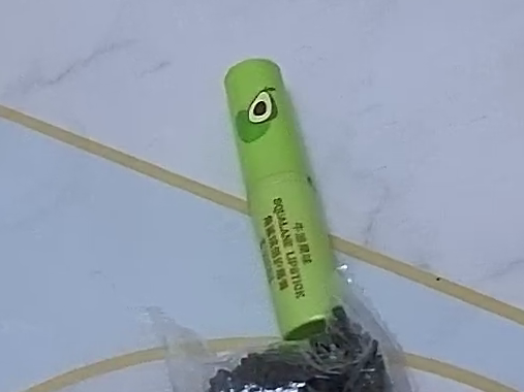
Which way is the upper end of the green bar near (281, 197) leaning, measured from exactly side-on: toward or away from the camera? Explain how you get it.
Ends: upper (249, 59); lower (313, 334)
Axis, lower to upper (right, down, forward): [-0.18, -0.83, 0.53]
Result: Away
